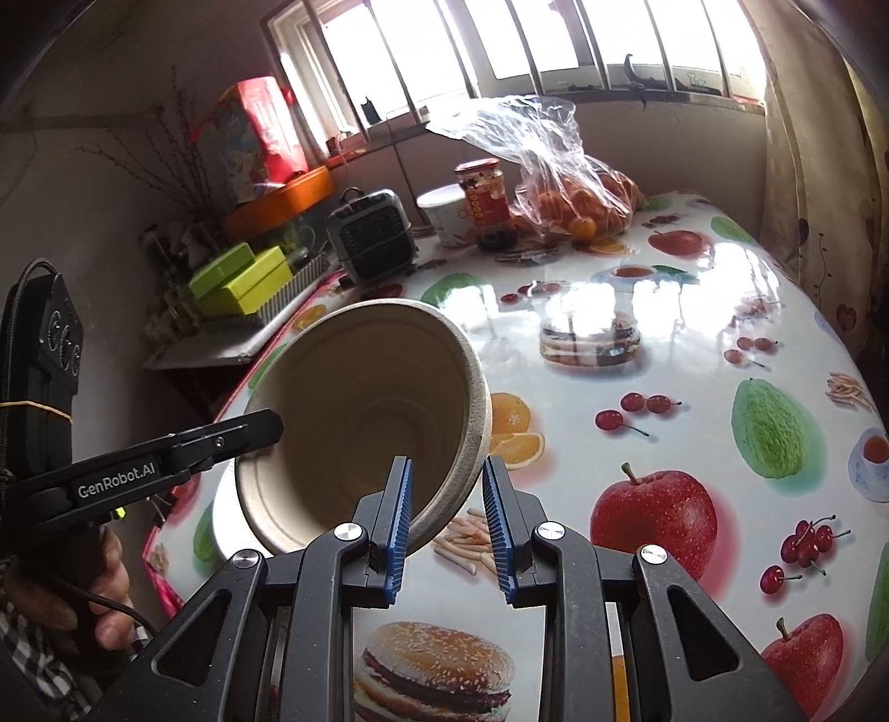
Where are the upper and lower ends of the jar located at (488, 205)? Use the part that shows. (478, 160) and (498, 251)
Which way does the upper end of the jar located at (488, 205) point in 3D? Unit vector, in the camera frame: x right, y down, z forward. [-0.25, -0.74, -0.62]
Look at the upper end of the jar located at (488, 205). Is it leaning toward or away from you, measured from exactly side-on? Toward.
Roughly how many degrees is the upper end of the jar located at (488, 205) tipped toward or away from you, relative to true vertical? 0°.
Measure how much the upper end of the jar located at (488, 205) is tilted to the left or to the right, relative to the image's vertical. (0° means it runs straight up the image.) 13° left.
